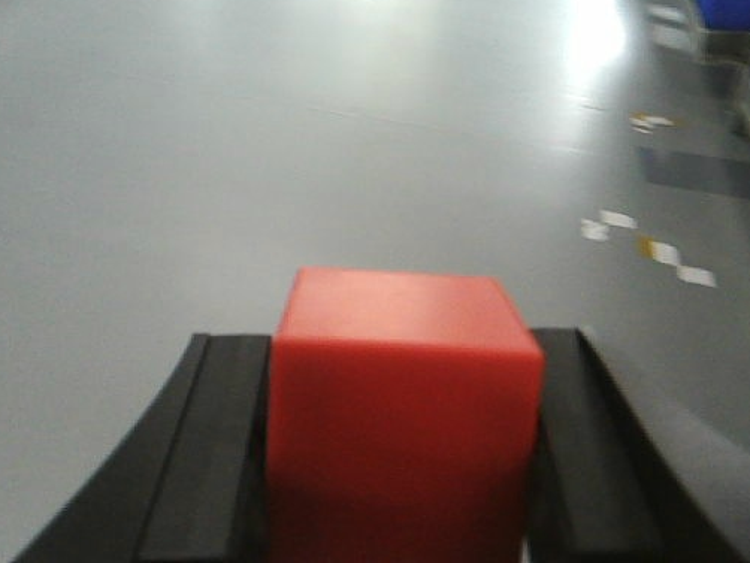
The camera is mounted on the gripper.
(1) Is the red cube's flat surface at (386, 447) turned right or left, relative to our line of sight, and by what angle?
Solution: 1 deg right
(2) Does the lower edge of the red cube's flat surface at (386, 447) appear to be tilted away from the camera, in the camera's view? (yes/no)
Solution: yes
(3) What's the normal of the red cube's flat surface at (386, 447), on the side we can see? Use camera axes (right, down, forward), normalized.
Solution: [0.00, 0.45, -0.89]
